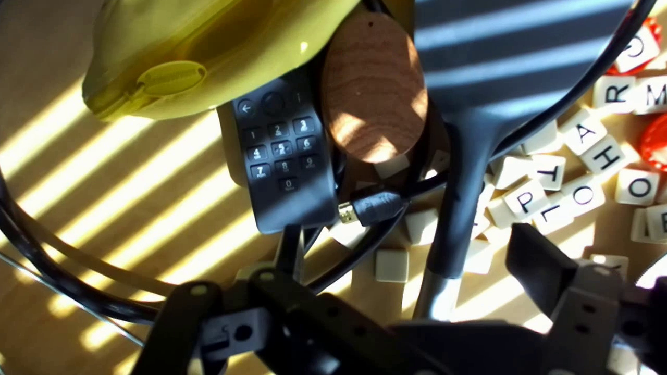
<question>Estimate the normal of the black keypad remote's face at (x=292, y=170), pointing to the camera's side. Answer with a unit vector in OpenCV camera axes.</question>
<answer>[-0.12, 0.11, -0.99]</answer>
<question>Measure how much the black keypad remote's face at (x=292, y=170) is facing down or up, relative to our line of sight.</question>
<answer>Down by 4 degrees.</answer>
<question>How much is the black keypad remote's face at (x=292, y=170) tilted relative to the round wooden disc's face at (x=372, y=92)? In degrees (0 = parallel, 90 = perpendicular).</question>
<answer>18 degrees.</answer>
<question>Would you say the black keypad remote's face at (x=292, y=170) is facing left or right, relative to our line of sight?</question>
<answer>Left.</answer>
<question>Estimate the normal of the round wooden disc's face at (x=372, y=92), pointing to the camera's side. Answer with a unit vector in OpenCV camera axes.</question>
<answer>[0.19, 0.13, -0.97]</answer>
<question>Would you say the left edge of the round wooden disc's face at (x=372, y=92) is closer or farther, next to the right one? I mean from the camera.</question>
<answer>Closer.</answer>
